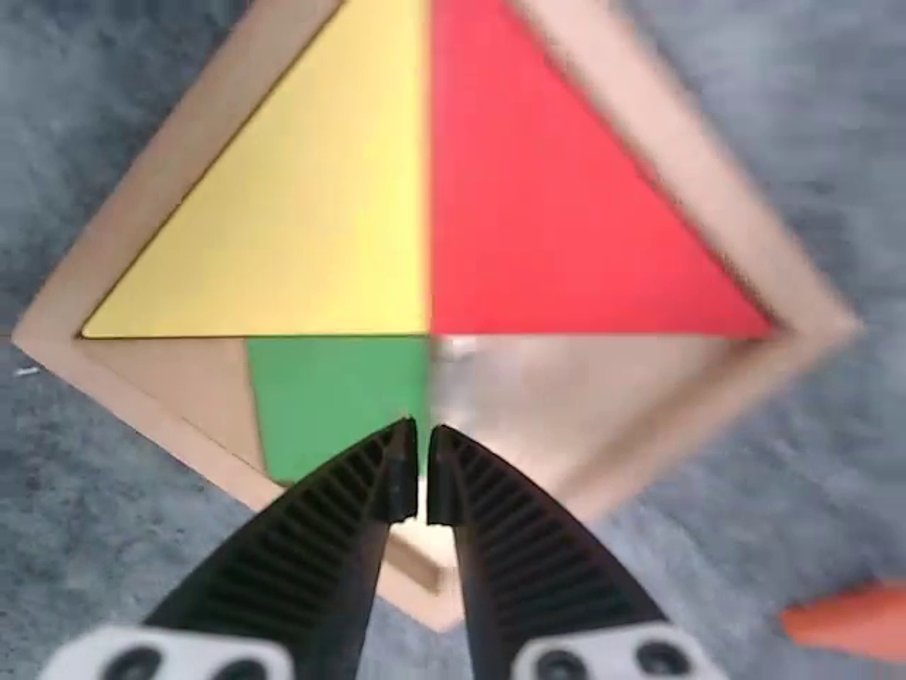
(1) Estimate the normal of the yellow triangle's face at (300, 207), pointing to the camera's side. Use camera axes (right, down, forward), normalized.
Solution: (-0.01, 0.37, -0.93)
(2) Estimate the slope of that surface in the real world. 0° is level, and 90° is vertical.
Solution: 4°
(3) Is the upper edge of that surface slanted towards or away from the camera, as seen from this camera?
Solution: towards the camera
